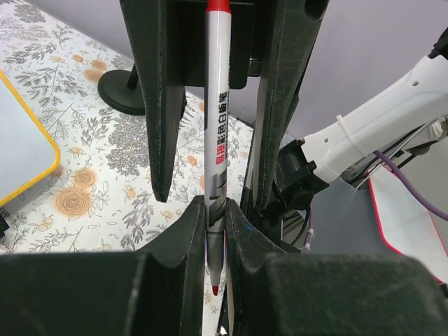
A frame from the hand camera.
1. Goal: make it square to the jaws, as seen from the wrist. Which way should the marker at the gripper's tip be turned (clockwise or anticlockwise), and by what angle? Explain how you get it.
Ends: upper 217,0; lower 214,295
Axis, lower to upper (right, down, forward): [0.02, -0.98, -0.21]
Fingers: [-0.01, -0.76, 0.65]
Result: Turn it anticlockwise by 1 degree
